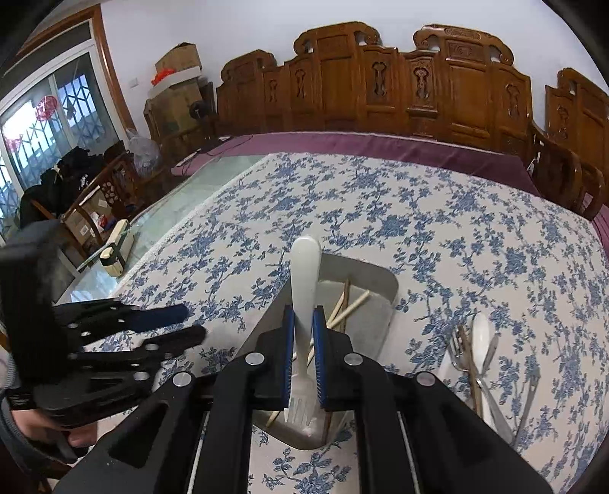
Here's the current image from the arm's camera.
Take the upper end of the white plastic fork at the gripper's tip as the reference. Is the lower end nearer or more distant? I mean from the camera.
More distant.

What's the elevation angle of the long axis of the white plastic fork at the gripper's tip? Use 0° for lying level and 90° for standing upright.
71°.

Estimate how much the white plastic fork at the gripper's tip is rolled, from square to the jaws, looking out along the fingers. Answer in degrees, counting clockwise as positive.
-1

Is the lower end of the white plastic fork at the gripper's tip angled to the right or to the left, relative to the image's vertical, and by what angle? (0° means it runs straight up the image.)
1° to the right.

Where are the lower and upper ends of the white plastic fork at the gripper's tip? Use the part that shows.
column 305, row 425 and column 302, row 235

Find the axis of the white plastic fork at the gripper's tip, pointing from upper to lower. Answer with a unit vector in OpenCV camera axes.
x=0.01, y=0.89, z=0.45

